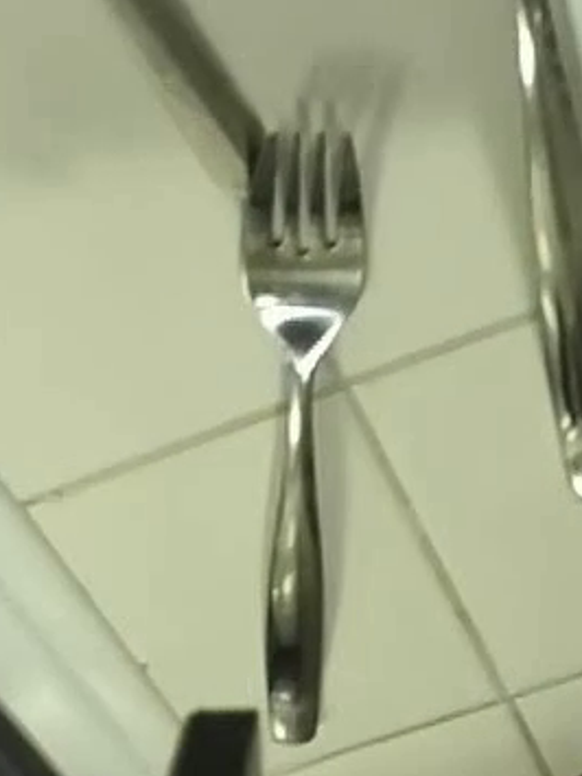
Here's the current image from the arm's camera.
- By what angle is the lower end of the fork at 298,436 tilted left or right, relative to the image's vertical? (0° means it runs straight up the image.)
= Left by 1°.
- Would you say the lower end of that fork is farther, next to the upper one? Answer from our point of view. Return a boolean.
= True
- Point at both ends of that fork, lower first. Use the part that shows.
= 291,744 and 306,118
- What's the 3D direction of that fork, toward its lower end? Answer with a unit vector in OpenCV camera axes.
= (-0.02, 0.82, 0.57)
